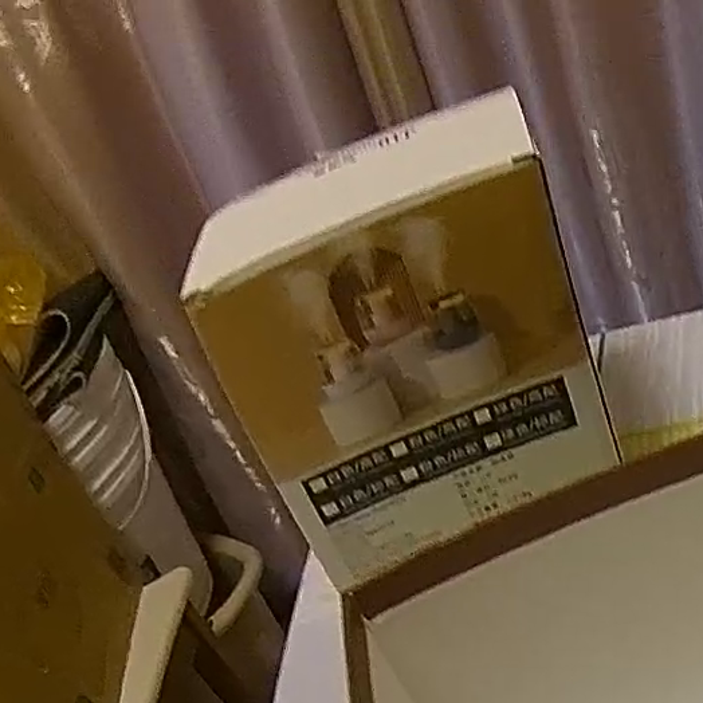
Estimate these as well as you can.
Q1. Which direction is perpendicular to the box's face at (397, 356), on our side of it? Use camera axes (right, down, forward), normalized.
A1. x=-0.02, y=0.43, z=-0.90

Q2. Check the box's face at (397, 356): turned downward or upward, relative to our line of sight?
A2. downward

